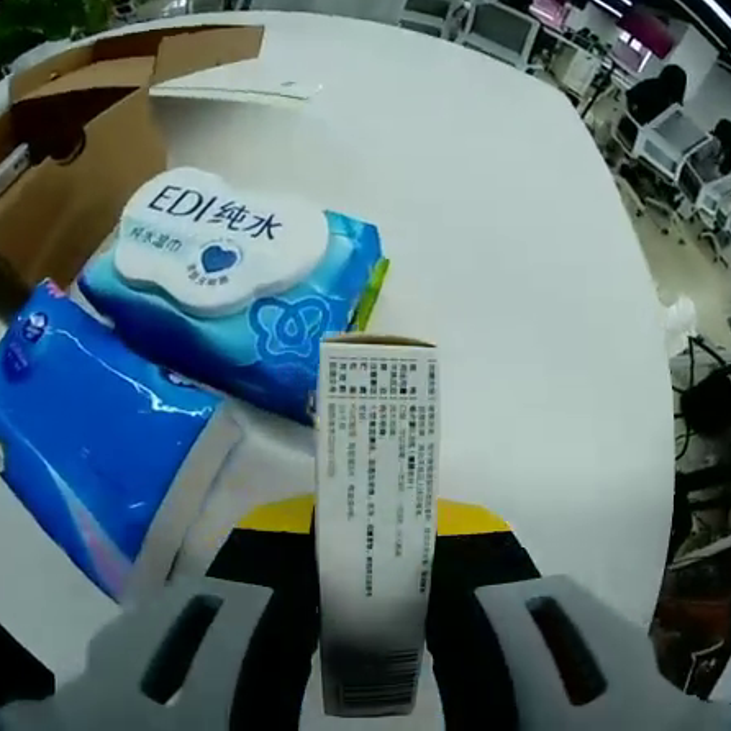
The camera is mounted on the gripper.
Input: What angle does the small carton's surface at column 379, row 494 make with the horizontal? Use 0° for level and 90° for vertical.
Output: 14 deg
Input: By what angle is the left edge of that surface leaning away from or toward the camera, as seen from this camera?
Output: toward the camera by 10 deg
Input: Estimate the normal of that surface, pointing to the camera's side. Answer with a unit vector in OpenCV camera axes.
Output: [0.12, -0.12, -0.98]
